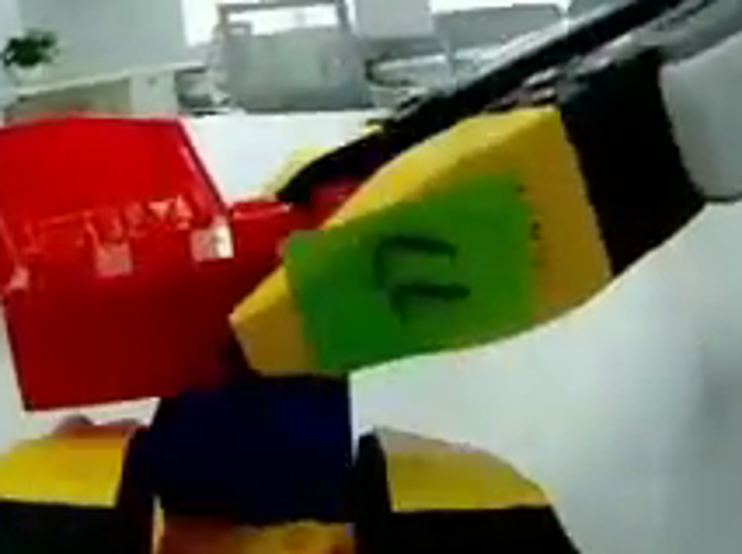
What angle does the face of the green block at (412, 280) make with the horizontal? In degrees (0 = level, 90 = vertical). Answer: 86°.
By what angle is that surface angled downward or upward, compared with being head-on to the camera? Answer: 15° down.
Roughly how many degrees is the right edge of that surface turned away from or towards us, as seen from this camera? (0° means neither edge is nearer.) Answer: 4° away.
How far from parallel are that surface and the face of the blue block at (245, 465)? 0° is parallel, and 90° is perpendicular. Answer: 21°.
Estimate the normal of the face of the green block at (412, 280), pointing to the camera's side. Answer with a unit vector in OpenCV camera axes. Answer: x=0.01, y=0.26, z=-0.97
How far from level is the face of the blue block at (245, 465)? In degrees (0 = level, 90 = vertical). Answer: 66°.
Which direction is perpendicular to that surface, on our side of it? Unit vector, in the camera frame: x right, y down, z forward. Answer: x=0.10, y=-0.09, z=-0.99
